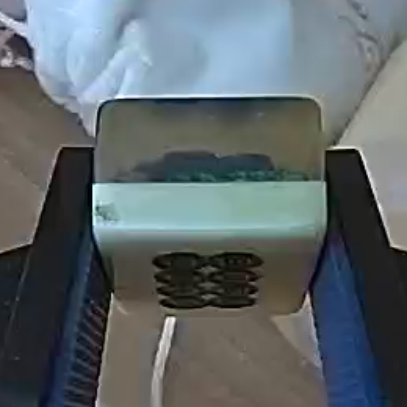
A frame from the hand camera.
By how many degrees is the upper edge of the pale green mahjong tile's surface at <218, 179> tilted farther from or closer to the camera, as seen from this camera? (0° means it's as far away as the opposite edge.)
29° farther from the camera
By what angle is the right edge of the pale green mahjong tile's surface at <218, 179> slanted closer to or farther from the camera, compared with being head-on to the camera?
0°
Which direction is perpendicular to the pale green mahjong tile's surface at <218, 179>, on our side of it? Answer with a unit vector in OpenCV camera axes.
(-0.01, -0.47, -0.88)
